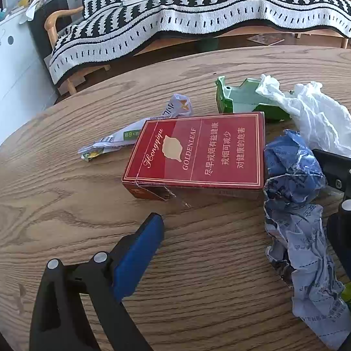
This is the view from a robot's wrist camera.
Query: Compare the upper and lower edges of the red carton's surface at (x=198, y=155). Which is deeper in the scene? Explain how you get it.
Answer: Normal (right, down, forward): x=-0.30, y=-0.49, z=-0.82
Result: upper
